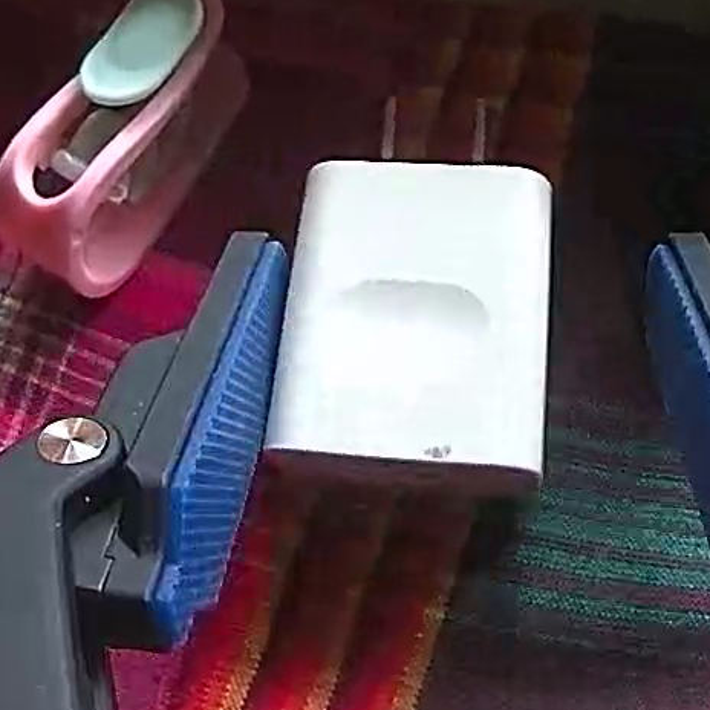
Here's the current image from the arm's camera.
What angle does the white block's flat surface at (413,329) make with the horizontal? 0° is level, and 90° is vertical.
1 degree
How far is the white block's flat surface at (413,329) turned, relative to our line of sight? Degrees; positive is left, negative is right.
7
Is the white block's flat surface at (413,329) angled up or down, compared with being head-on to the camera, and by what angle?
19 degrees up
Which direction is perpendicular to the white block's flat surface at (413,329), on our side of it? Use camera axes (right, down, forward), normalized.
x=-0.17, y=-0.30, z=-0.94
